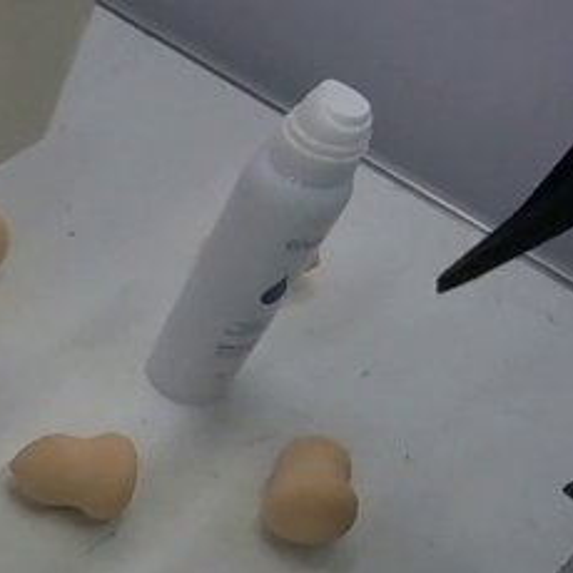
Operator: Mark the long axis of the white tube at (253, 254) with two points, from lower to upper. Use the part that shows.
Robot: (170, 398) and (350, 88)
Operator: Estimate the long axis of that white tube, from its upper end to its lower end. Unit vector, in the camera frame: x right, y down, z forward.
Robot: [-0.40, 0.72, 0.57]
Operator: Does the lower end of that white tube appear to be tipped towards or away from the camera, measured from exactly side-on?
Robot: Away
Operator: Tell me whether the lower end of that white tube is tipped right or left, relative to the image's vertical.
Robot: Left
